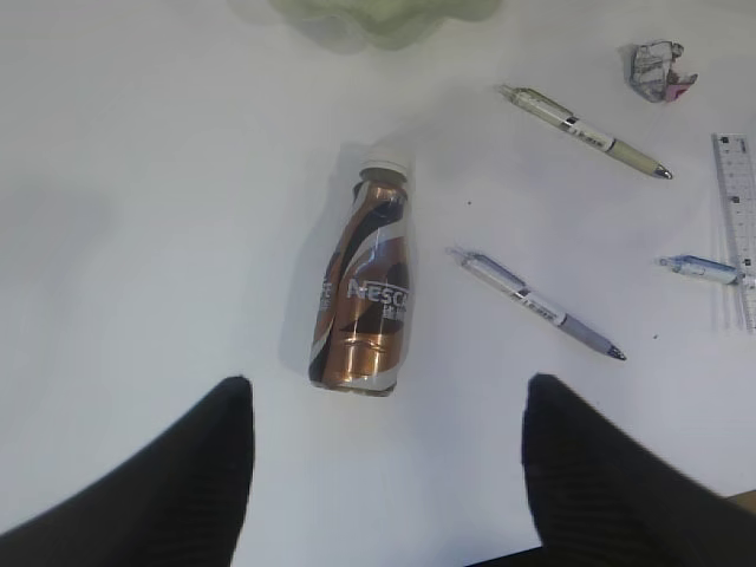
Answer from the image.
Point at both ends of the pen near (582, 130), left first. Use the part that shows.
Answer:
(499, 82) and (671, 180)
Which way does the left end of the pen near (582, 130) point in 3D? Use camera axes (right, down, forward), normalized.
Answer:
(-0.87, -0.49, -0.04)
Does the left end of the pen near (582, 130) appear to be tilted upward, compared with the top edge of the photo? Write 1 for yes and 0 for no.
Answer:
1
